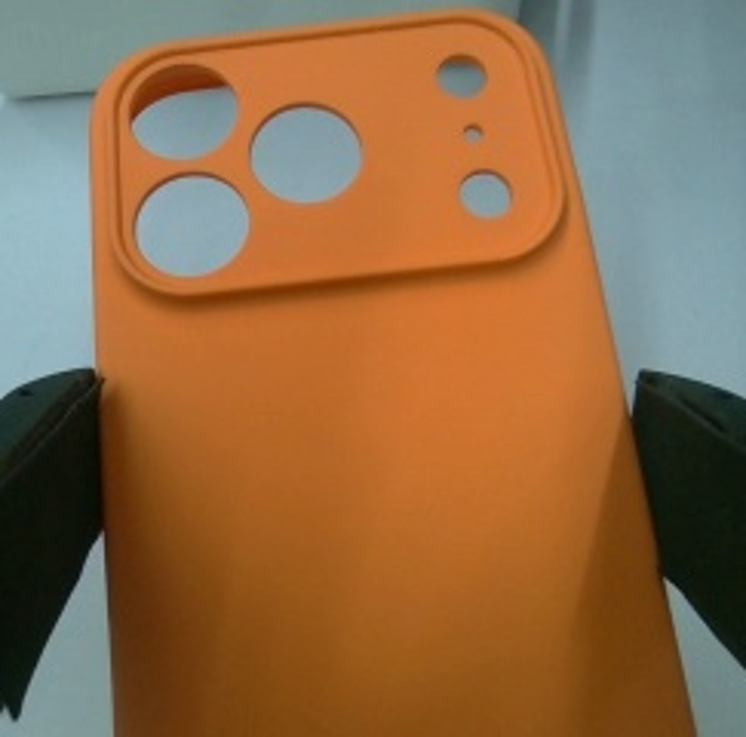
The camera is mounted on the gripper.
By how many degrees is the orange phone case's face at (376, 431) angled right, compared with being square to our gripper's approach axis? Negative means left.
-2
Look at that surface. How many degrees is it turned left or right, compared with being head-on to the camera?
right by 5 degrees
